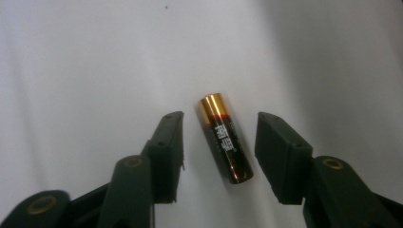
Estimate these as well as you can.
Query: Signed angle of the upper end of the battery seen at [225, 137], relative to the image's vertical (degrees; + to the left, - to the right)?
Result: 22
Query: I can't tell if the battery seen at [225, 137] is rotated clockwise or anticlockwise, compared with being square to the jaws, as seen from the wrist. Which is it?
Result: Anticlockwise
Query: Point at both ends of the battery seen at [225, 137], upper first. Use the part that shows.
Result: [207, 95] and [243, 181]
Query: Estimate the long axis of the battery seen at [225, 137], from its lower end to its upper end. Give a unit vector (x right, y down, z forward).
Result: (-0.36, -0.91, 0.20)
